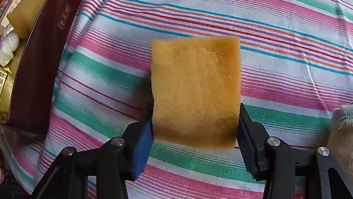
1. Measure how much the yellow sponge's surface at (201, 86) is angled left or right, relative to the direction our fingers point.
Right by 2 degrees.
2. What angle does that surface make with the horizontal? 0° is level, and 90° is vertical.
13 degrees.
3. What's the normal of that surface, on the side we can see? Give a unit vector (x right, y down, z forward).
[-0.07, -0.02, -1.00]
